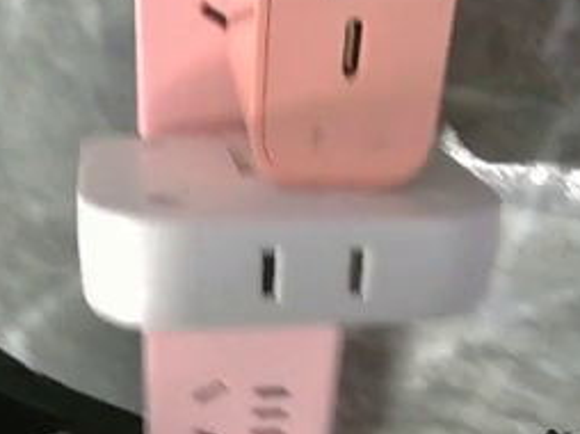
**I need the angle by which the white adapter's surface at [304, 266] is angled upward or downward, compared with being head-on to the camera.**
Down by 22°.

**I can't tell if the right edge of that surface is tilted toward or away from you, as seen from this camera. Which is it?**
Away.

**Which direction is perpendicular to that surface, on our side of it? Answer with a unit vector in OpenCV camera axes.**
x=0.14, y=0.32, z=-0.94

